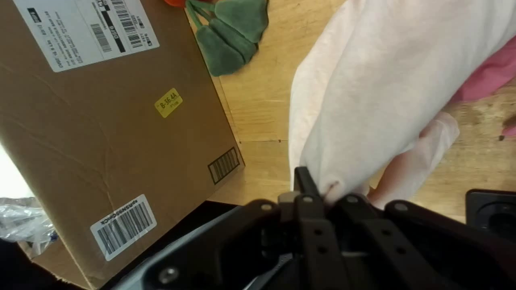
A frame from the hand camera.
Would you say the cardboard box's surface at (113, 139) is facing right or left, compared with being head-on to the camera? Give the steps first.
Normal (right, down, forward): x=0.79, y=-0.09, z=-0.60
Result: Right.
